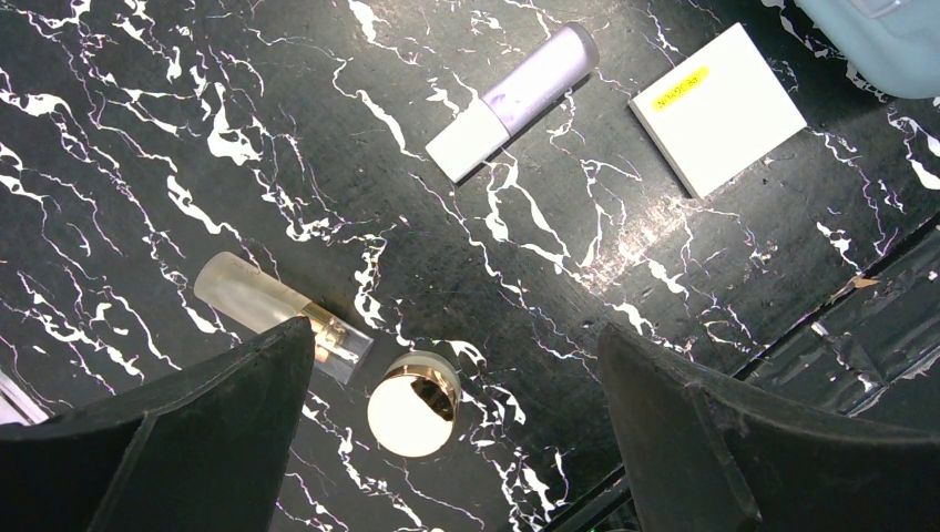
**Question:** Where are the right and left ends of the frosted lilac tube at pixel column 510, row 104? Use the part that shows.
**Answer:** column 590, row 35 and column 439, row 166

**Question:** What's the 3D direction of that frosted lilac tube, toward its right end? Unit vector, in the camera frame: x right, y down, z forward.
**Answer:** x=0.77, y=-0.63, z=-0.12

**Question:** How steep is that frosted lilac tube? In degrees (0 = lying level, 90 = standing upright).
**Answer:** 0 degrees.

